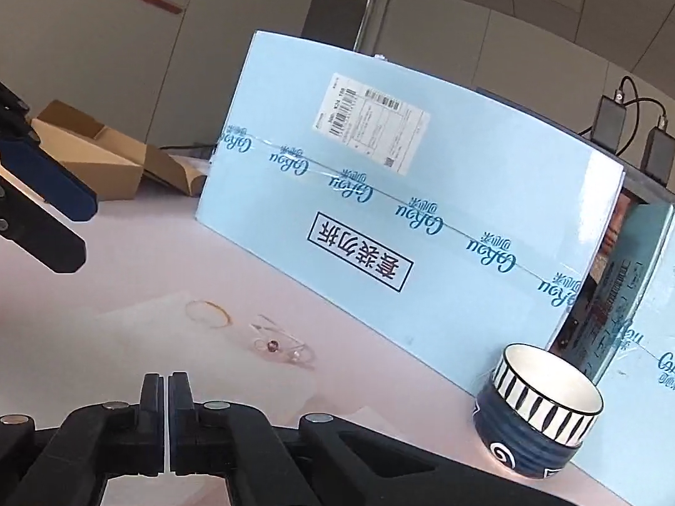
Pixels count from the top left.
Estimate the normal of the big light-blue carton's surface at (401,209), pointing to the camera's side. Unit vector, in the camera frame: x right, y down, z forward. x=-0.41, y=0.04, z=-0.91
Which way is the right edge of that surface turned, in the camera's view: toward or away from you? Toward.
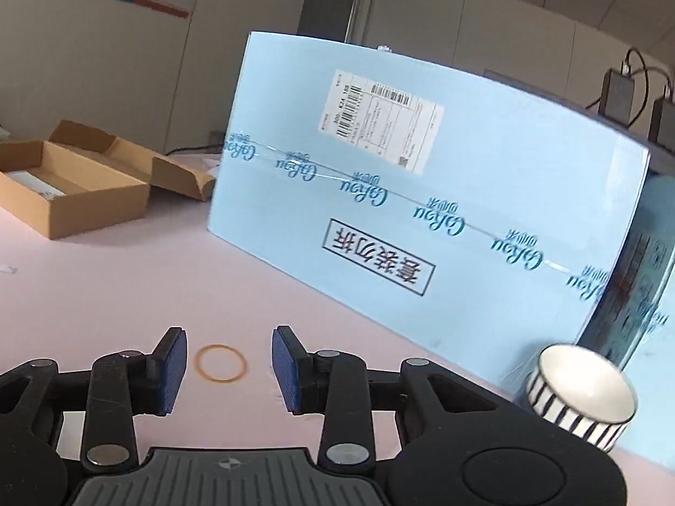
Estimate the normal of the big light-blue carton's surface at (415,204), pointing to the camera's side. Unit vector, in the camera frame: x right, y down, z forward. x=-0.43, y=0.17, z=-0.88
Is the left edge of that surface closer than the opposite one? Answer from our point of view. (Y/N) N
